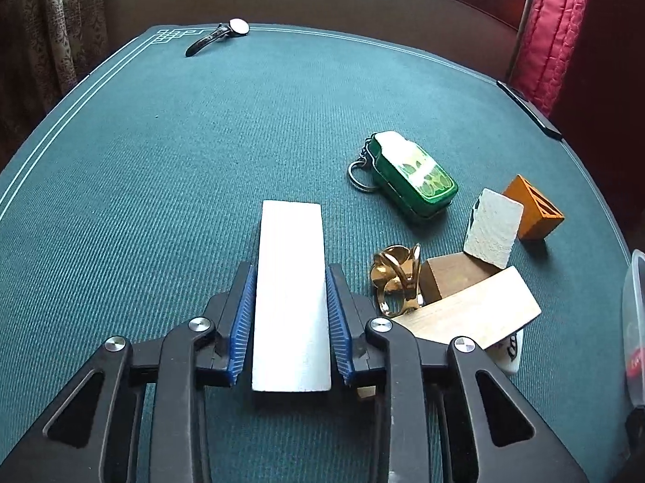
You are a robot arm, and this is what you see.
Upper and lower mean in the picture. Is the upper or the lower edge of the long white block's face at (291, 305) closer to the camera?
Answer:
lower
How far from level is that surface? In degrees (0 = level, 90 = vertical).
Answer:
1 deg
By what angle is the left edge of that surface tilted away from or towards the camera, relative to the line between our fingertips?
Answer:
towards by 4 deg
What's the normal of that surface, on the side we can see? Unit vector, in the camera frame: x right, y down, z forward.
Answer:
x=0.19, y=-0.51, z=-0.84
